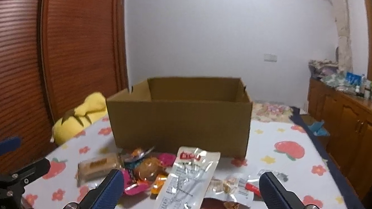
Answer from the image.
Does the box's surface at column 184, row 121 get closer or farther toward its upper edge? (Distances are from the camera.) Closer
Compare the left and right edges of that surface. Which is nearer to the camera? The right edge
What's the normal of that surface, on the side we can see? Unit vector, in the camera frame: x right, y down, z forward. (-0.20, 0.39, -0.90)
